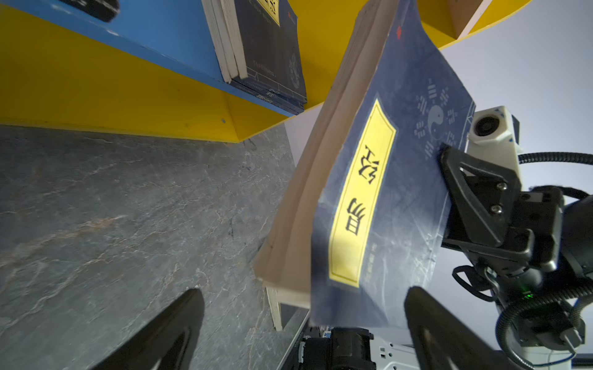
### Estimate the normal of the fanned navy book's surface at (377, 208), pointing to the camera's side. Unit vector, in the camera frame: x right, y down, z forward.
(0.58, -0.04, -0.81)

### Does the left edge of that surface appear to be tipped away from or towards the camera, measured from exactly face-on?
Towards.

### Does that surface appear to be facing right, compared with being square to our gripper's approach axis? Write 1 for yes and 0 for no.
1

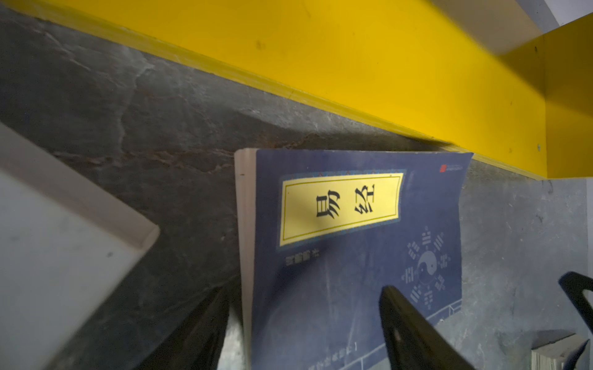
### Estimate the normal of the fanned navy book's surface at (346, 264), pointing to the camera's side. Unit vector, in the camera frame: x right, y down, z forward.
(0.46, 0.06, -0.89)

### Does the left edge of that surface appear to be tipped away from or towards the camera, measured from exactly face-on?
Towards.

